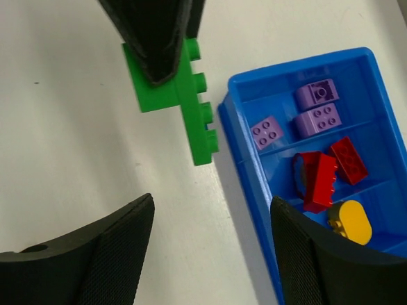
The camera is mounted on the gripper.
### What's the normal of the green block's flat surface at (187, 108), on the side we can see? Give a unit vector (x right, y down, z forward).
(-0.03, 0.28, -0.96)

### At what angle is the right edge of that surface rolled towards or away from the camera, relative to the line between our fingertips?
2 degrees away from the camera

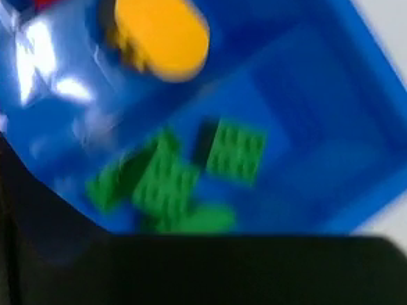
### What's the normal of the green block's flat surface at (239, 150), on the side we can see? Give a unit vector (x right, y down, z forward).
(0.44, 0.20, -0.87)

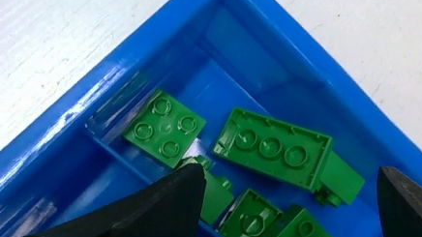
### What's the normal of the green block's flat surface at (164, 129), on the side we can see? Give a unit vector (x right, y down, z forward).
(0.20, -0.14, -0.97)

